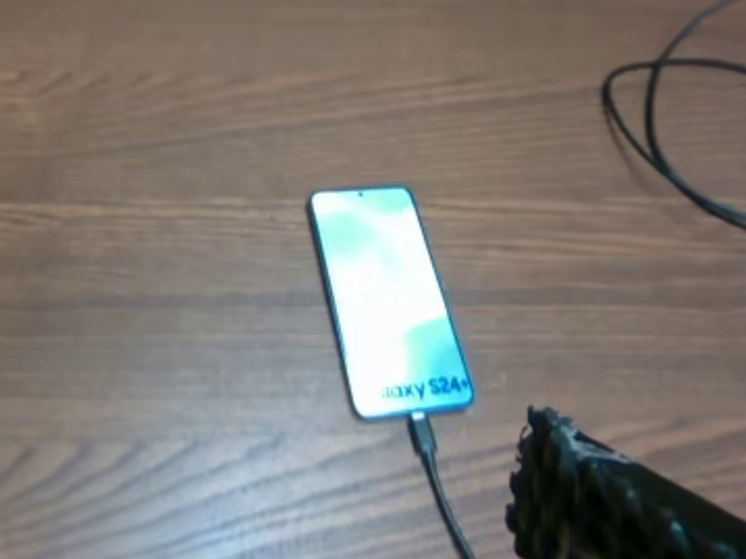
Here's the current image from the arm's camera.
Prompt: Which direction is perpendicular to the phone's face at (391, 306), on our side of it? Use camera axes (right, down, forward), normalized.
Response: [0.27, -0.43, -0.86]

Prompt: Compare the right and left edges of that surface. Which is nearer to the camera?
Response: the left edge

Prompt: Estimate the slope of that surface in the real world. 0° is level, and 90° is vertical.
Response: 1°

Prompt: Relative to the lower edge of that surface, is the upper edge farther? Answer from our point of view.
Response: yes

